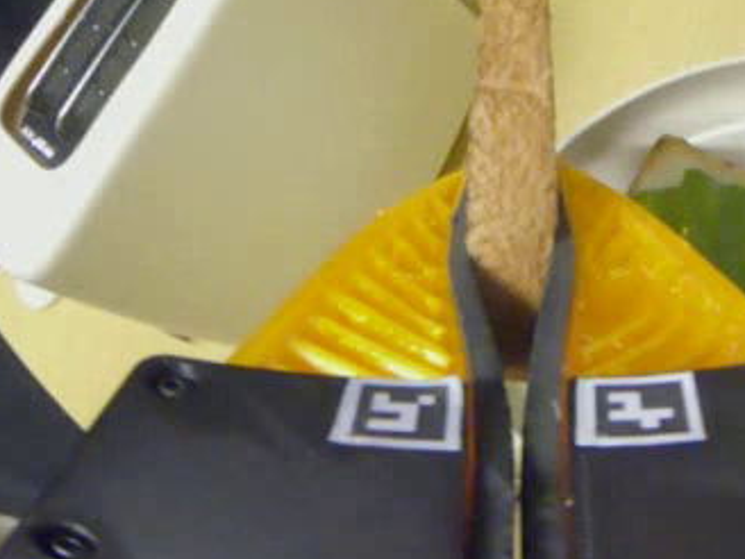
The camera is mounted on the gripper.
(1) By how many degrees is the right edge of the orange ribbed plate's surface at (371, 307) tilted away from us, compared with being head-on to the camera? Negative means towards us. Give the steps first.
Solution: Normal (right, down, forward): x=-0.09, y=-0.78, z=-0.62
Result: -8
